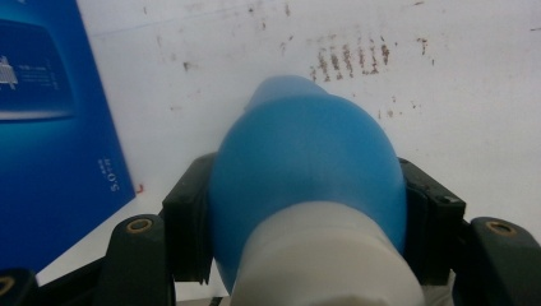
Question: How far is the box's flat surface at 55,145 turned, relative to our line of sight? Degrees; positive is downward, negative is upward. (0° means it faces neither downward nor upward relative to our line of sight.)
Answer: -11

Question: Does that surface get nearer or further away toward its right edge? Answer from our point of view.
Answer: Further away

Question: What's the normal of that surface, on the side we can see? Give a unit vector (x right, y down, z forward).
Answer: (0.99, -0.12, -0.09)

